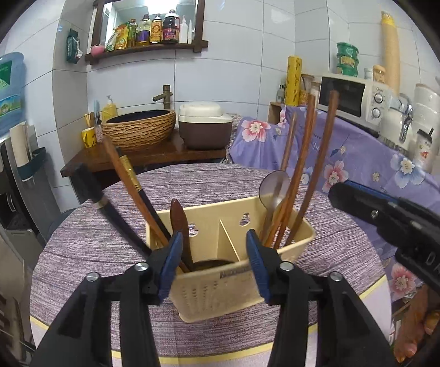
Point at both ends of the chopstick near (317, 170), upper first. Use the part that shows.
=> (335, 90) and (286, 246)
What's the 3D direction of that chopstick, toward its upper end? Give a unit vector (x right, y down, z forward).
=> (0.19, -0.92, -0.35)
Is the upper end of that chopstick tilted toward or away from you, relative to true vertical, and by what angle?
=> away by 14°
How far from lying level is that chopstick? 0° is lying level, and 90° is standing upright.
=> 76°
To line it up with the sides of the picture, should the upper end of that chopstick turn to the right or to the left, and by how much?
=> turn it left by 17°
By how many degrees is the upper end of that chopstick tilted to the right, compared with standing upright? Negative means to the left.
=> 0
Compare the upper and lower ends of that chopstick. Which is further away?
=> lower
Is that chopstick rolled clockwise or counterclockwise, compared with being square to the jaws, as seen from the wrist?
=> CW
